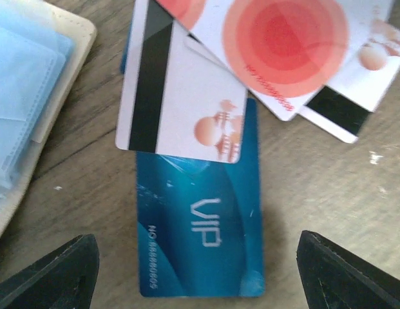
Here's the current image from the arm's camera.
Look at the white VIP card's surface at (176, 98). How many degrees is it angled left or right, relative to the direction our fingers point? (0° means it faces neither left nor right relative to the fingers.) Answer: 2° left.
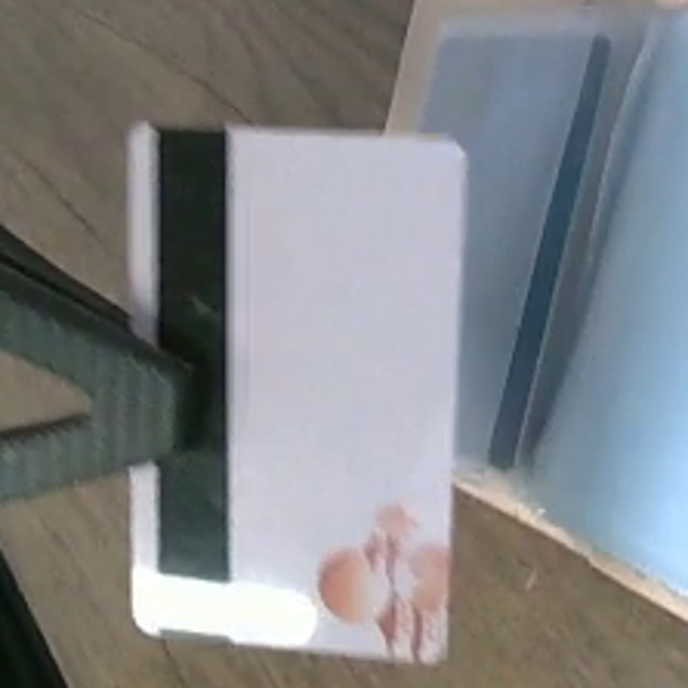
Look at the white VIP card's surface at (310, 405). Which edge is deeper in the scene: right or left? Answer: The left edge.
